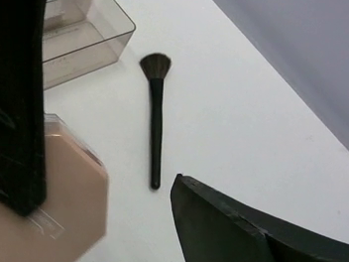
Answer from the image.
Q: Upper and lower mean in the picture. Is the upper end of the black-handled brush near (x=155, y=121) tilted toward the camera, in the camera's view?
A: nope
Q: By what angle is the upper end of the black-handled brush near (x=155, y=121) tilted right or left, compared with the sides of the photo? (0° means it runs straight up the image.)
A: 0°
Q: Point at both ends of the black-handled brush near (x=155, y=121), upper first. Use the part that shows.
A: (x=155, y=53) and (x=155, y=190)
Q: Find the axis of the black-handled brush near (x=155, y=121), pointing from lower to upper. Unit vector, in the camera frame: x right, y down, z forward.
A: x=-0.02, y=-0.85, z=0.53
